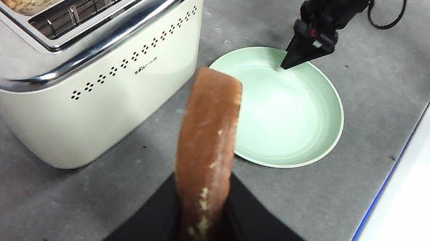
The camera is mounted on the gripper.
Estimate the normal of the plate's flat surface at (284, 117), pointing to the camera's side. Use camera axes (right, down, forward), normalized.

x=0.11, y=-0.53, z=-0.84

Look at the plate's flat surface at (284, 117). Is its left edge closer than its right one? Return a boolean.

true

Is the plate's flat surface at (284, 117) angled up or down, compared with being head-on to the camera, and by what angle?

up by 34 degrees

